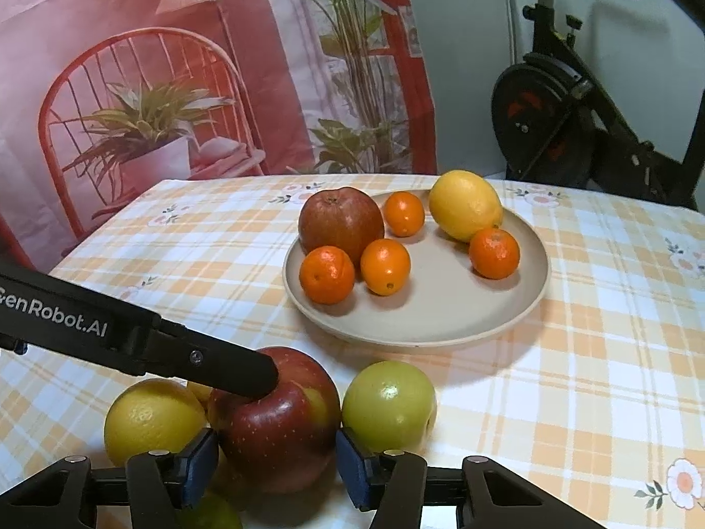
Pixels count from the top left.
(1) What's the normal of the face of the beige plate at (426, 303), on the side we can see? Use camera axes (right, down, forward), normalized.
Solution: [-0.16, -0.80, -0.57]
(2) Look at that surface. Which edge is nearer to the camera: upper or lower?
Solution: the lower edge
